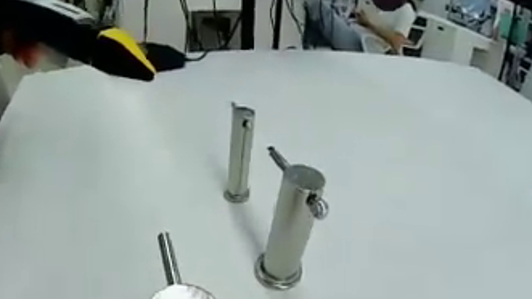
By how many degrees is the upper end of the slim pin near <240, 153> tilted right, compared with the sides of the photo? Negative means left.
4
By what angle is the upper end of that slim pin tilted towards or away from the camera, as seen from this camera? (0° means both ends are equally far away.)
Towards the camera by 33 degrees
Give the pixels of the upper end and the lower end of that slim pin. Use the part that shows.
<243, 104> and <236, 202>
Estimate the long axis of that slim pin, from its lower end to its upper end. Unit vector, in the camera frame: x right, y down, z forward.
x=0.11, y=-0.85, z=-0.52
